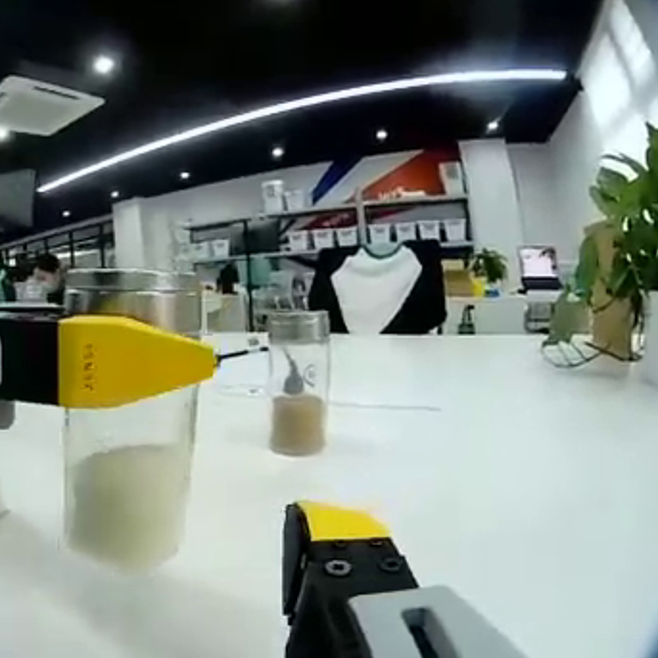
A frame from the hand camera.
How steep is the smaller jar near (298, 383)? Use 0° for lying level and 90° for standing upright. 89 degrees
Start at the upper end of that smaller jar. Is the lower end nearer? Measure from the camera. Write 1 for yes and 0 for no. 0
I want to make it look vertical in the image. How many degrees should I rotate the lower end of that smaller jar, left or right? Turn it 2 degrees right
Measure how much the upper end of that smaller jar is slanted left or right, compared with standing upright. 1 degree right
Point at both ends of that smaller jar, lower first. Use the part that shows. (293, 455) and (299, 311)
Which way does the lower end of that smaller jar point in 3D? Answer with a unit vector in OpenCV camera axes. [-0.01, 0.99, 0.11]
